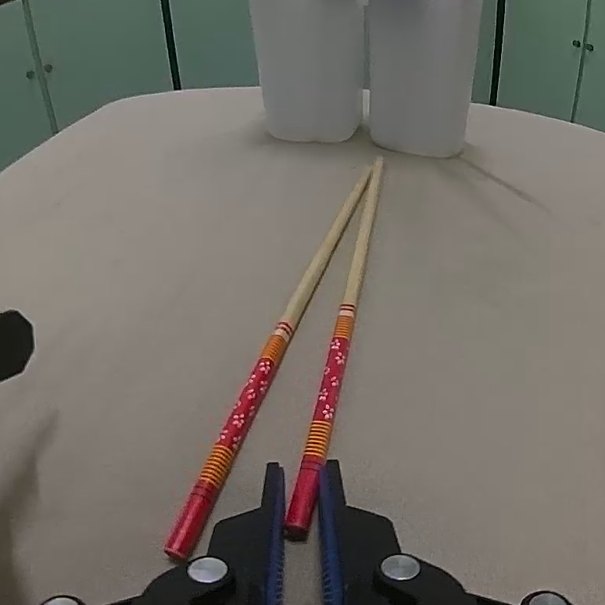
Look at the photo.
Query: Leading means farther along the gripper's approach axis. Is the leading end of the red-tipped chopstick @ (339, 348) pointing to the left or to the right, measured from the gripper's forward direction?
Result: Right
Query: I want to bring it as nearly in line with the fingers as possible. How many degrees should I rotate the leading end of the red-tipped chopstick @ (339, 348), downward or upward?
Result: Turn it down by 30 degrees
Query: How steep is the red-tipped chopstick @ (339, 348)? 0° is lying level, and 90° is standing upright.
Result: 0 degrees
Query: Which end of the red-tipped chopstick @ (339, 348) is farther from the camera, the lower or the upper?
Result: Upper
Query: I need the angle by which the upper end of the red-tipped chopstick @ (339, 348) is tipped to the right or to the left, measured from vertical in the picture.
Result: Right by 13 degrees
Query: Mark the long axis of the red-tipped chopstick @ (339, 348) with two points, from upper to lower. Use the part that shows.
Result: (380, 158) and (292, 538)
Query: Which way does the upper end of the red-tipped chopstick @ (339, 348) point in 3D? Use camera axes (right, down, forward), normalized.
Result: [0.21, -0.62, 0.76]
